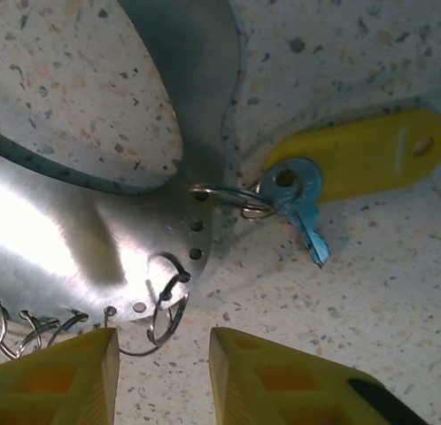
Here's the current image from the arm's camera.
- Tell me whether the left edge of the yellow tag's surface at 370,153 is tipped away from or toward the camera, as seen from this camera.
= toward the camera
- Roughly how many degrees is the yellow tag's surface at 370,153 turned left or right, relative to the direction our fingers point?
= 2 deg right
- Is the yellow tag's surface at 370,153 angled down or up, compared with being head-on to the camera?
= down
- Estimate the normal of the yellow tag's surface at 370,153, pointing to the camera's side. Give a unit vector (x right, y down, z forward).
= x=0.18, y=0.40, z=-0.90
